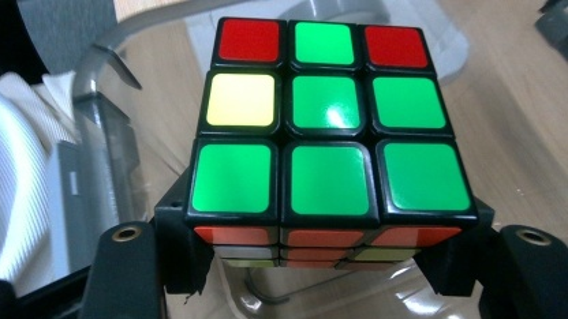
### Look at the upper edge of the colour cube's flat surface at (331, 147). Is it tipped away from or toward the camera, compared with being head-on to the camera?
away

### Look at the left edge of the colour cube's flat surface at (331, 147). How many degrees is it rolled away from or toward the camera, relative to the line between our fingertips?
0°

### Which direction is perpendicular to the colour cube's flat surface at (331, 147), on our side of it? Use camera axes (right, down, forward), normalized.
(0.03, -0.37, -0.93)

